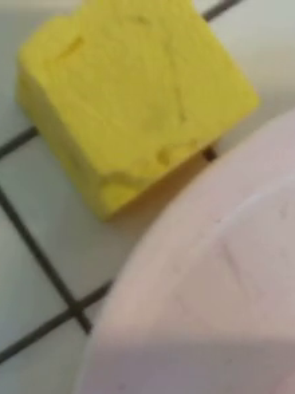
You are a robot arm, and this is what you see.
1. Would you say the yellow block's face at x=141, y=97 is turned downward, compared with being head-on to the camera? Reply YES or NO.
NO
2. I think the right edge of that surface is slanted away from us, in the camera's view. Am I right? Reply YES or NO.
YES
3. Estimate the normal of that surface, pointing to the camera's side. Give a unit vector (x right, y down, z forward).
[0.20, -0.09, -0.98]
